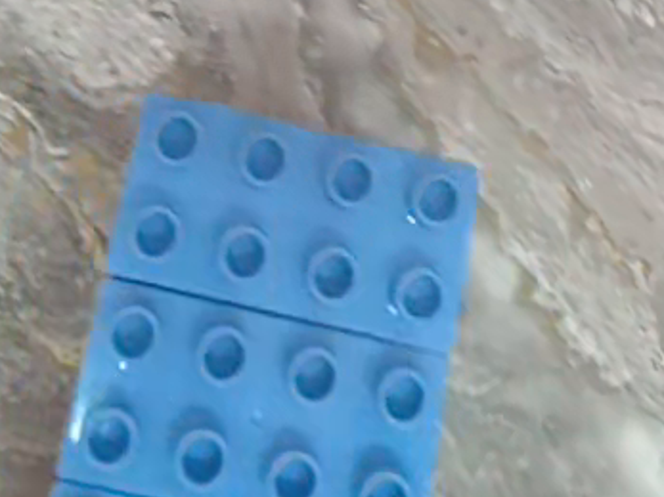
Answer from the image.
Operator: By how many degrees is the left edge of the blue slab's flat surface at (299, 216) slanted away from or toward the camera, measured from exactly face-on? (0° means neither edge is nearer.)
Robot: 4° toward
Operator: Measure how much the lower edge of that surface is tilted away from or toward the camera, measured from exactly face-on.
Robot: 3° toward
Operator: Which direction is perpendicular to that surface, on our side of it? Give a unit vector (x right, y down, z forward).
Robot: [0.10, -0.03, -0.99]
